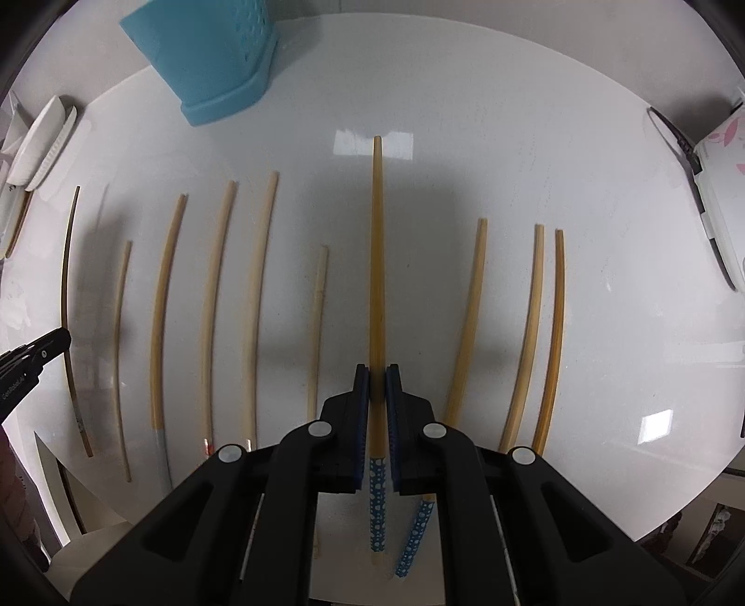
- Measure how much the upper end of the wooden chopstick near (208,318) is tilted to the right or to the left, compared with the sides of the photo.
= To the right by 5 deg
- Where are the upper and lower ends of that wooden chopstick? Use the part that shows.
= (233,181) and (210,457)
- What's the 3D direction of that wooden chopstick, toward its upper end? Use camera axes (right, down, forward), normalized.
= [0.04, -0.99, 0.15]
